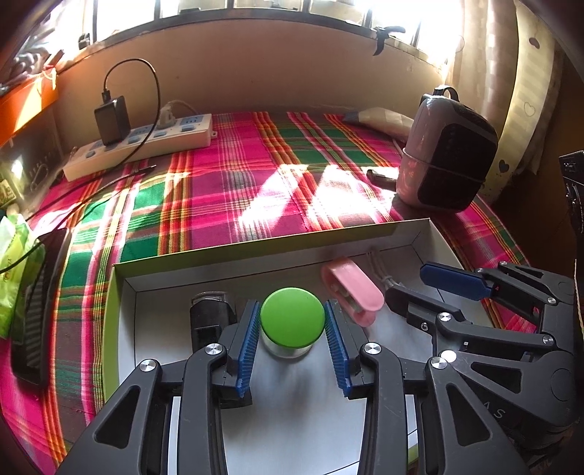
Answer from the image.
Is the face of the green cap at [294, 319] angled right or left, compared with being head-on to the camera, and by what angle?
3 degrees right
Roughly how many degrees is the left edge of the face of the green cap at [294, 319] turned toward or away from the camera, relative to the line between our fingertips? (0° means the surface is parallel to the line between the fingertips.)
1 degree toward the camera
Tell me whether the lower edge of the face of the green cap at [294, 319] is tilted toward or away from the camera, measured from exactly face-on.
Toward the camera
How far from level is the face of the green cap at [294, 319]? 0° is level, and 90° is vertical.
7 degrees
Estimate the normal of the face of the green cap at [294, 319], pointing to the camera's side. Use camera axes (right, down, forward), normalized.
x=0.04, y=-0.58, z=-0.81
